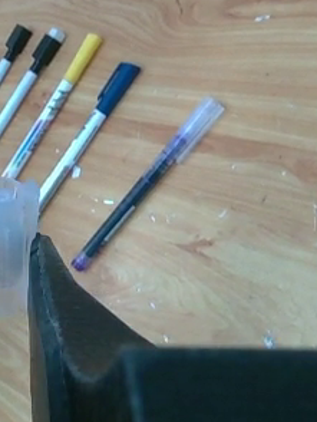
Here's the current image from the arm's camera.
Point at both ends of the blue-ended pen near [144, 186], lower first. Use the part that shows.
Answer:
[75, 268] and [217, 101]
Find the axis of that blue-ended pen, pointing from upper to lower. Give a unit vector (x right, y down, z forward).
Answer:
(-0.64, 0.76, 0.11)
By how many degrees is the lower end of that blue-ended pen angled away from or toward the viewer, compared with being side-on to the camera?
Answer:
6° away.
